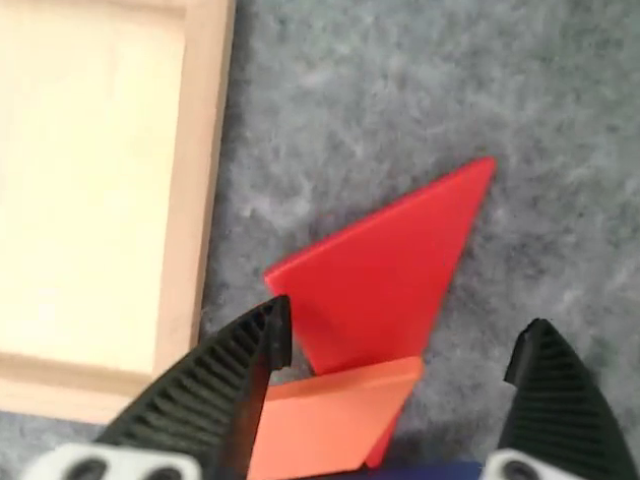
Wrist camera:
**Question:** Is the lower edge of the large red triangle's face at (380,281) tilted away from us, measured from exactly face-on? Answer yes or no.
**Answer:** yes

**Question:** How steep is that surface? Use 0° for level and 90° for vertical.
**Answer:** 3 deg

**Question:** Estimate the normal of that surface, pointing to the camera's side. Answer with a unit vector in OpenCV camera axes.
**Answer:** x=0.01, y=0.22, z=-0.98

